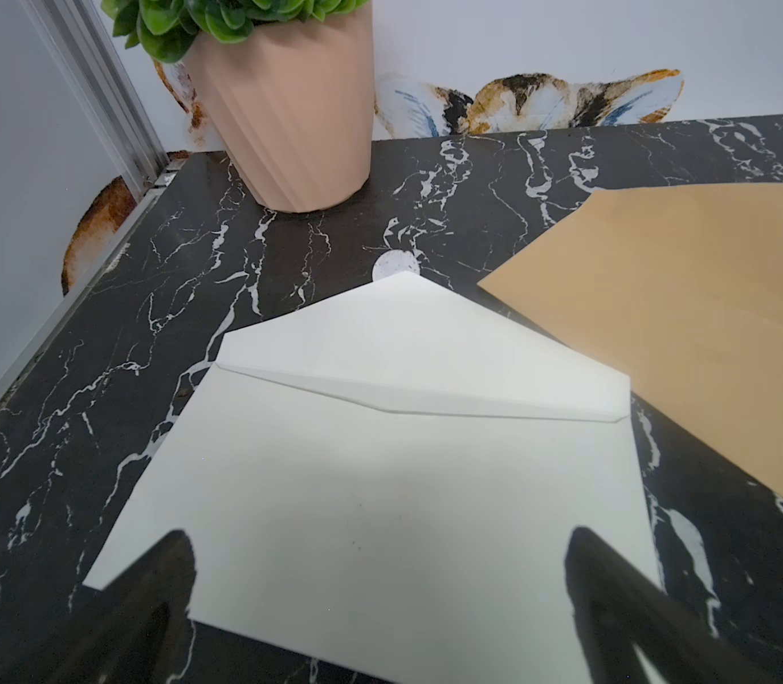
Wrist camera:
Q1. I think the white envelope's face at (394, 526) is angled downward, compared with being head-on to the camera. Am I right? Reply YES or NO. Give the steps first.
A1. Normal (right, down, forward): x=-0.08, y=-0.60, z=-0.79
Result: NO

